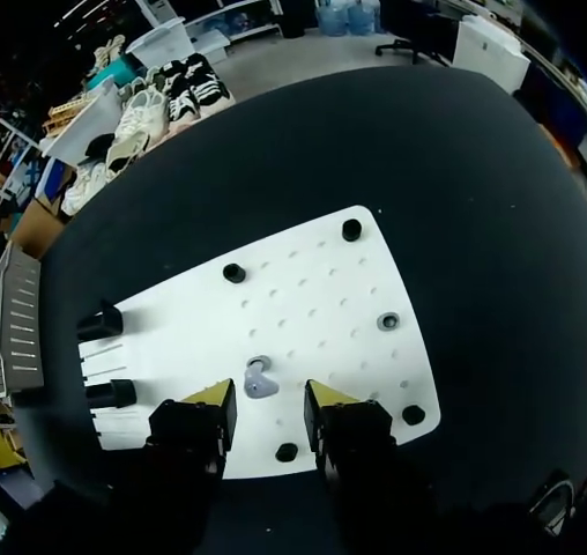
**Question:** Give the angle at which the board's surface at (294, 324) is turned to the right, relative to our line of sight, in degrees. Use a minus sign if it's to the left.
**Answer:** -9

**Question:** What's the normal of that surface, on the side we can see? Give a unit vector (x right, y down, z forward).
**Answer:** (-0.17, -0.25, -0.95)

